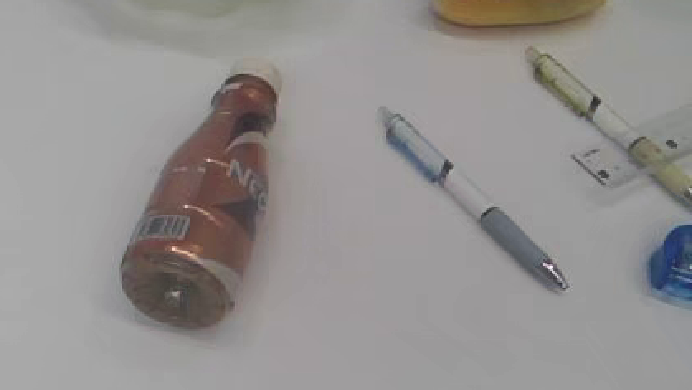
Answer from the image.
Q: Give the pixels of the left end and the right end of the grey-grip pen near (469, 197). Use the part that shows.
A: (378, 110) and (566, 289)
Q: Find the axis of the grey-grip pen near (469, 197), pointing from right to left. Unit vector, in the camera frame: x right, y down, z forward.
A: (-0.59, -0.65, 0.47)
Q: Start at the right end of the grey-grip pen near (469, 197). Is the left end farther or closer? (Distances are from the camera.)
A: Farther.
